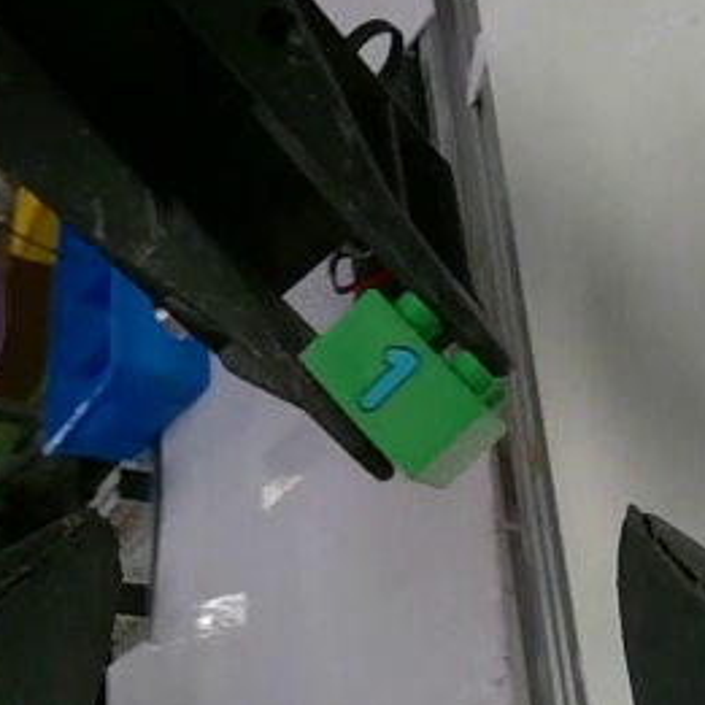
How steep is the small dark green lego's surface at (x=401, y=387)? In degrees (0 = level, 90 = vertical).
47 degrees

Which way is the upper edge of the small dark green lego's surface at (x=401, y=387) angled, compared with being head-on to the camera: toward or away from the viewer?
away

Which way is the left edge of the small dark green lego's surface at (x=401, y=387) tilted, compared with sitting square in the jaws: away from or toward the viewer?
away

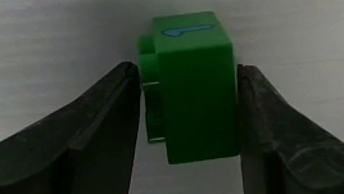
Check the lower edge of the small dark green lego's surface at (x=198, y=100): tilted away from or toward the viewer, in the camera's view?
away

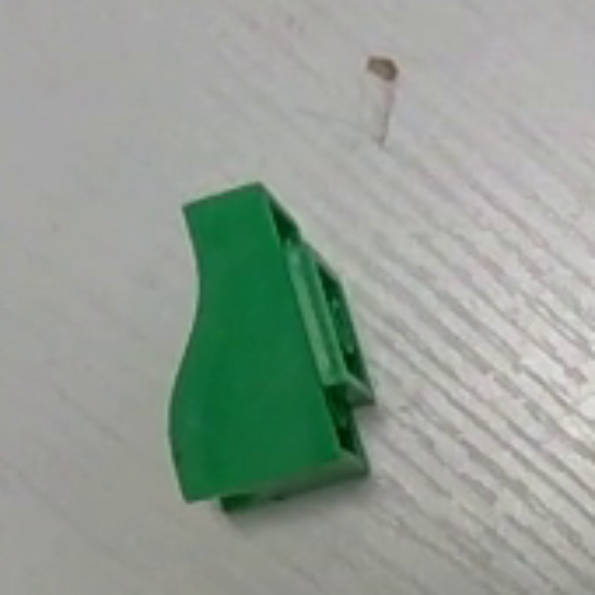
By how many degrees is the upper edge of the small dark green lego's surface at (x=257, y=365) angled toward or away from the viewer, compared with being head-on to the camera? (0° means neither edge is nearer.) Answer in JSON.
{"direction": "away", "degrees": 9}

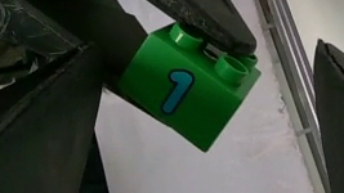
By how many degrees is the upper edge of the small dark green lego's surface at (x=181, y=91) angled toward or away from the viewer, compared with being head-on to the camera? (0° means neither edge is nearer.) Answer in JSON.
{"direction": "toward", "degrees": 15}

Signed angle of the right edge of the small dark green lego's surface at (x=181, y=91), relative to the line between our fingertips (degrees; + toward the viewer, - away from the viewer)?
12

